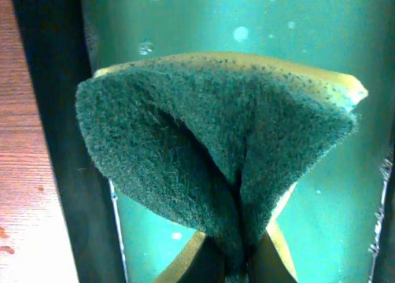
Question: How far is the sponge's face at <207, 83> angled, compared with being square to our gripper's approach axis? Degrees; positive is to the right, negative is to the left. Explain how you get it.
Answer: Normal (right, down, forward): (-0.16, 0.25, -0.96)
Fingers: (0.15, -0.44, 0.89)
Result: 0

